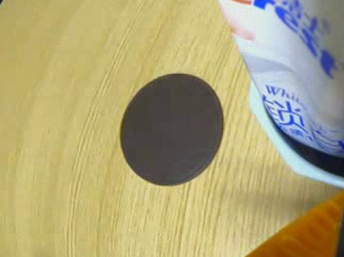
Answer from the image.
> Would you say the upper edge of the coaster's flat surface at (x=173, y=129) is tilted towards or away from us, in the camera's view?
away from us
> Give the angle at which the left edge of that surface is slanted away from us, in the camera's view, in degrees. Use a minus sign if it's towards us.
36
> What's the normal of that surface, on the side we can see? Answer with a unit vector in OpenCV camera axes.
x=-0.56, y=-0.26, z=-0.78
